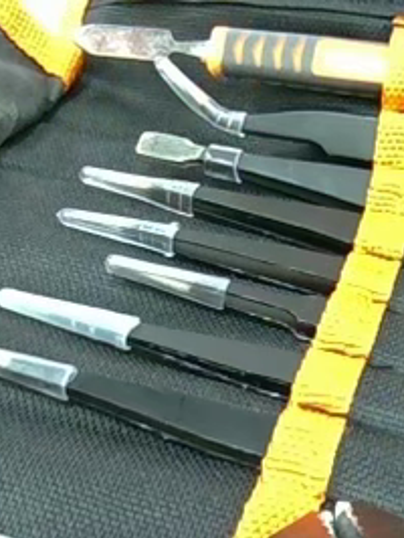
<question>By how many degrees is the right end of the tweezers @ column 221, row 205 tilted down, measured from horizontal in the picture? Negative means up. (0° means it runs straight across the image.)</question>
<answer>12</answer>
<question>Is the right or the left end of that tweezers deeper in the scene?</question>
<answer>left</answer>
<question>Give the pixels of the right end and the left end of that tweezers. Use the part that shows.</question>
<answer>column 355, row 234 and column 81, row 175</answer>
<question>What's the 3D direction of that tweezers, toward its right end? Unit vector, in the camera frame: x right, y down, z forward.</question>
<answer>(0.93, 0.20, -0.30)</answer>
